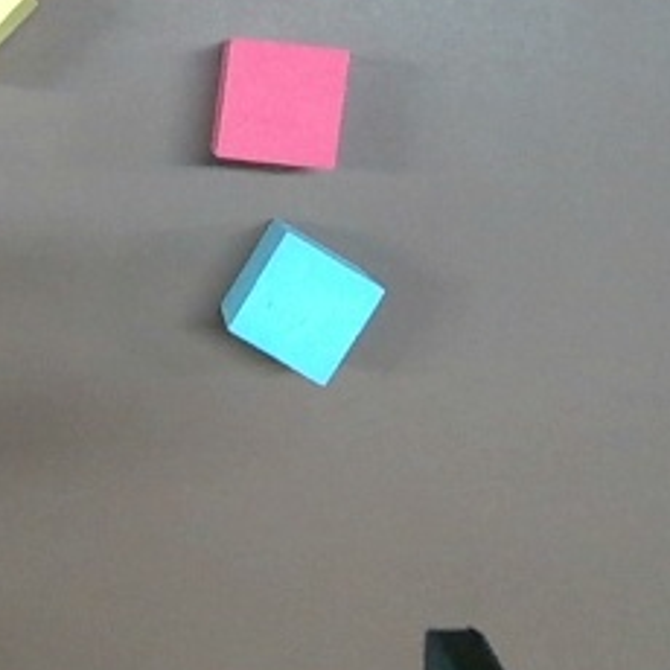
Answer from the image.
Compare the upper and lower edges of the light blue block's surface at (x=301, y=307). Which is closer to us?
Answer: upper
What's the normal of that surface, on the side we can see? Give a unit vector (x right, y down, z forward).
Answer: (0.14, 0.22, -0.97)
